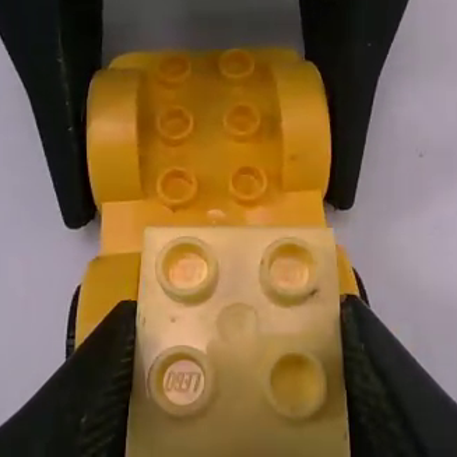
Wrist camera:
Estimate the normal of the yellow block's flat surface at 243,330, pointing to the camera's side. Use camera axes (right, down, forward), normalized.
(-0.03, -0.24, -0.97)
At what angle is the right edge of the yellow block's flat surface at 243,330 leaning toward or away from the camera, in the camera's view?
0°
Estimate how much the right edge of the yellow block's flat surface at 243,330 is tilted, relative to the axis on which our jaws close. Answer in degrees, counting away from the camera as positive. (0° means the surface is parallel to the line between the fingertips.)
0
